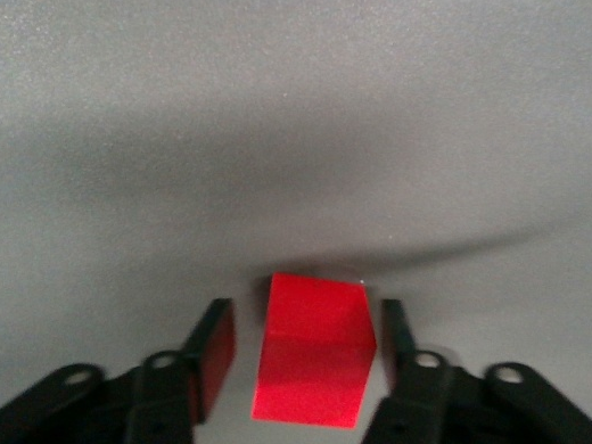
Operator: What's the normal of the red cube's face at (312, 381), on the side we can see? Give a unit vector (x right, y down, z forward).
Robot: (-0.03, 0.36, -0.93)
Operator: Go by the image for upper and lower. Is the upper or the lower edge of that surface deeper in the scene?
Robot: Lower.
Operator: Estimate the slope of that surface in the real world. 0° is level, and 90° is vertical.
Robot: 1 degree.
